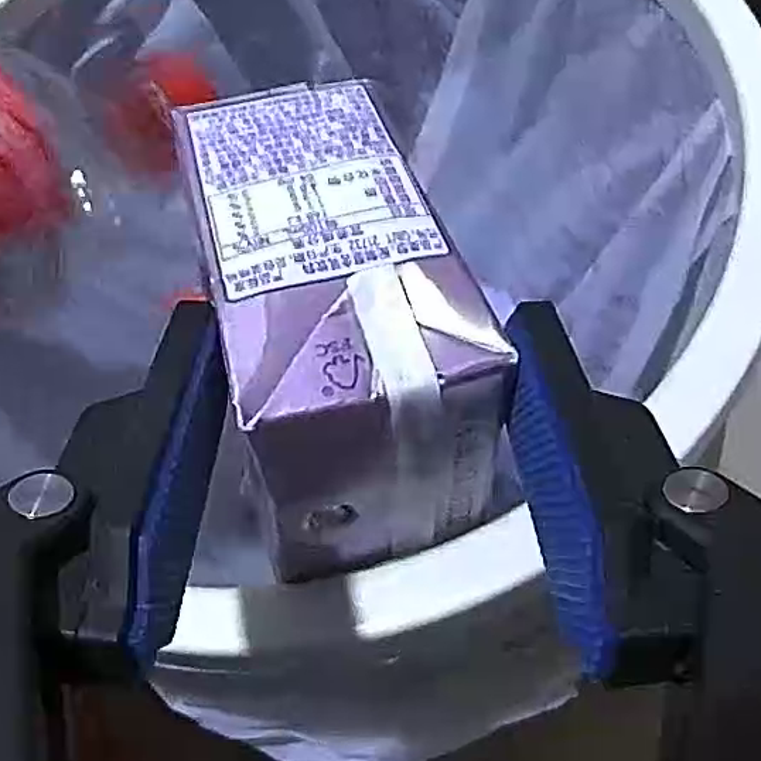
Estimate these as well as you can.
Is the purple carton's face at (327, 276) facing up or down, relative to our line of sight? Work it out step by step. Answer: Normal (right, down, forward): [0.02, -0.55, -0.83]
Result: up
